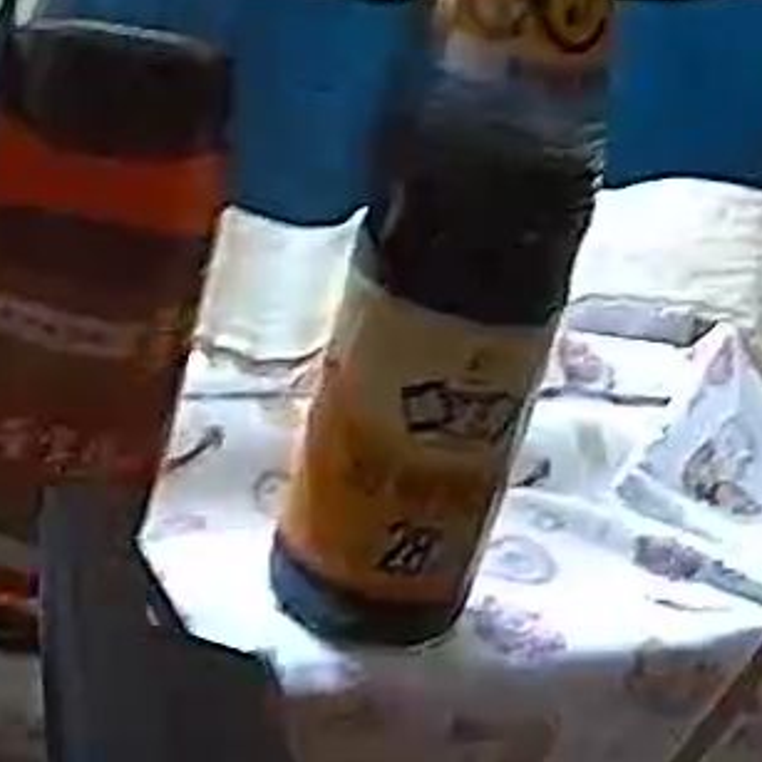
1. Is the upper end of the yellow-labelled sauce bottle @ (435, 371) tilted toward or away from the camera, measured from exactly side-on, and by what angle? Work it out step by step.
Ends: upper (509, 98); lower (350, 641)
Axis, lower to upper (right, down, forward): [0.25, -0.91, -0.34]
Result: Toward by 20 deg.
